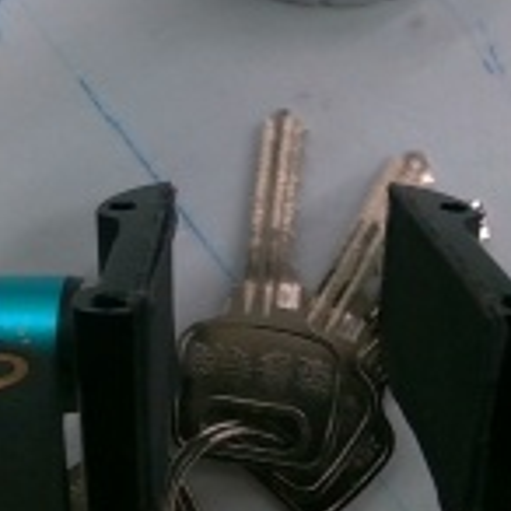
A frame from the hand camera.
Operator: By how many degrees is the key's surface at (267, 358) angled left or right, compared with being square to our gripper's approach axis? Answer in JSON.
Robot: {"direction": "right", "degrees": 2}
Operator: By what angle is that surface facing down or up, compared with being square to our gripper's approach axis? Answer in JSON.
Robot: {"direction": "up", "degrees": 34}
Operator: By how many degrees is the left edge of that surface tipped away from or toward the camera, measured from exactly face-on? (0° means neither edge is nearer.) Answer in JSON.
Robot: {"direction": "toward", "degrees": 6}
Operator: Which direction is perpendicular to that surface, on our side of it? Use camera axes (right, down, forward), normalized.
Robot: (0.09, -0.21, -0.97)
